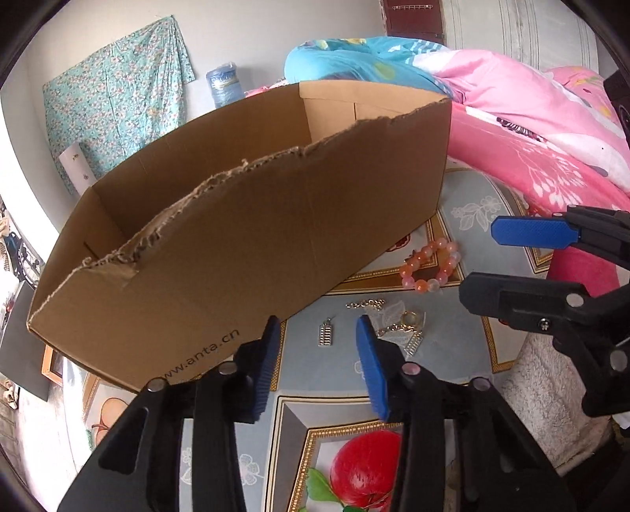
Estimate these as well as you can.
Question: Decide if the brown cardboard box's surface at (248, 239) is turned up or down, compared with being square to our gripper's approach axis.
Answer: Down.

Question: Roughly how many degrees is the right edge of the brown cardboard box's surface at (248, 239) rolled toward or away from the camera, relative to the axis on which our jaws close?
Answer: 34° away.

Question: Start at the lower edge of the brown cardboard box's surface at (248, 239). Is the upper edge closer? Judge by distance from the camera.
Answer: Yes.

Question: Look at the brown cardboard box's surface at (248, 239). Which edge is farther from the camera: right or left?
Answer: Right.

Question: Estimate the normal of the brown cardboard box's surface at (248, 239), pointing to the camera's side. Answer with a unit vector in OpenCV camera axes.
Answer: (0.57, 0.57, -0.60)

